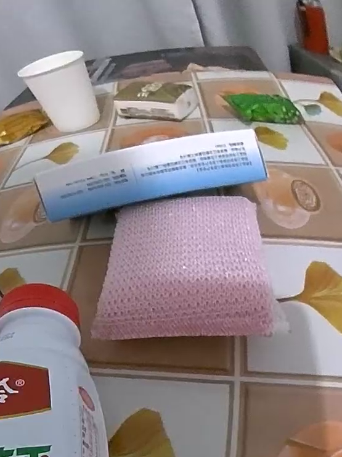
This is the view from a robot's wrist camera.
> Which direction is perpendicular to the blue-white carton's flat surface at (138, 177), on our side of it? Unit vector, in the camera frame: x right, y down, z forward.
(0.08, 0.03, -1.00)
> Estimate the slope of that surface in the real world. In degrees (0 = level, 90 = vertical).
55°
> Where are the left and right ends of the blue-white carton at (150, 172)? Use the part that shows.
(40, 202) and (262, 155)
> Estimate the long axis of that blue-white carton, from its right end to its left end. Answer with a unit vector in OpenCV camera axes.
(-0.97, 0.23, -0.07)
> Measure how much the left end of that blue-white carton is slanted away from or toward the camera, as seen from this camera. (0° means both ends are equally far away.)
toward the camera by 4°
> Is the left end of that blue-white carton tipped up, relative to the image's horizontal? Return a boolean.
false
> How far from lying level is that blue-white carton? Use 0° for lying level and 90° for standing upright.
1°
